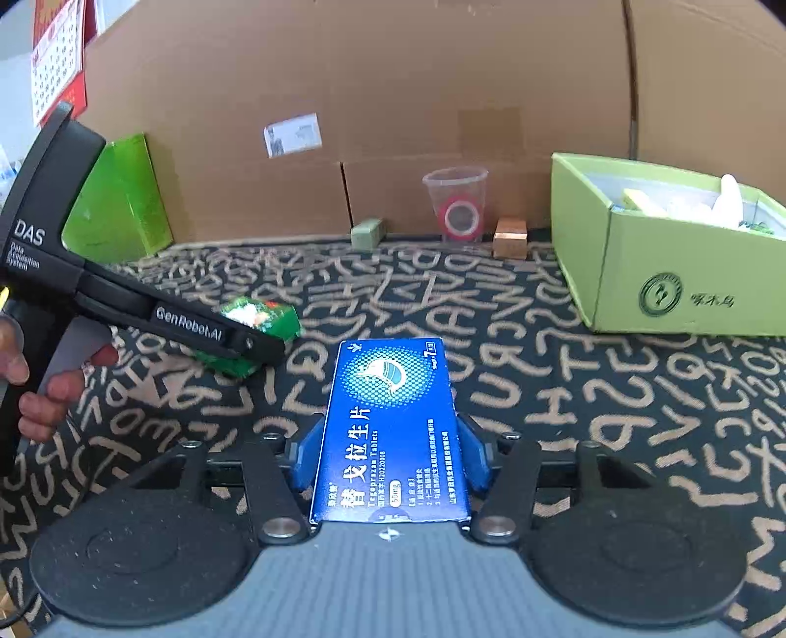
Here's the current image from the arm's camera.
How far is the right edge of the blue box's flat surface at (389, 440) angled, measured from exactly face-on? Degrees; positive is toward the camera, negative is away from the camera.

4

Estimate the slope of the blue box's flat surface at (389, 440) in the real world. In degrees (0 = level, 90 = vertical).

3°

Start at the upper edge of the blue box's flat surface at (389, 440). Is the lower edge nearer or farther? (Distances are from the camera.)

Nearer

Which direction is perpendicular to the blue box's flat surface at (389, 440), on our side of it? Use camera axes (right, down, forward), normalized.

x=-0.04, y=-0.85, z=-0.53

